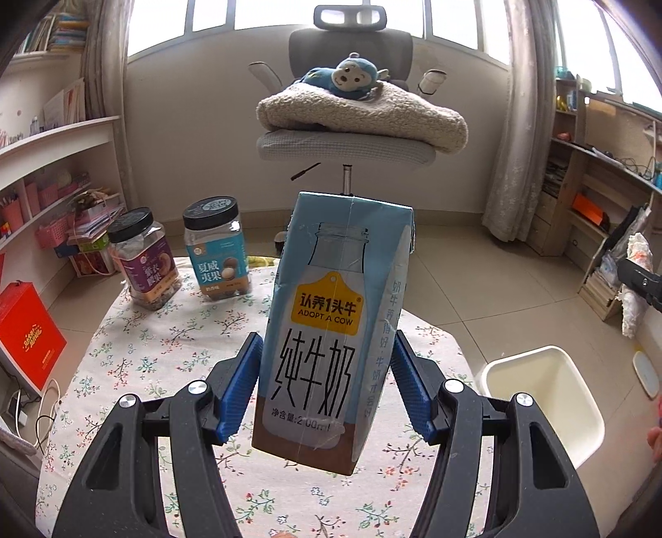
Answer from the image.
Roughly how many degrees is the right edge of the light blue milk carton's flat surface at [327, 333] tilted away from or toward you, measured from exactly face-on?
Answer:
toward by 8°
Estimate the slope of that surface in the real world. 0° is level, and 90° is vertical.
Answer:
46°
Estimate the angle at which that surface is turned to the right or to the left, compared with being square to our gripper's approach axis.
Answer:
left by 10°
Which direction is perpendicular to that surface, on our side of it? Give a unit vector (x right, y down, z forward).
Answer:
x=-0.13, y=-0.18, z=-0.98
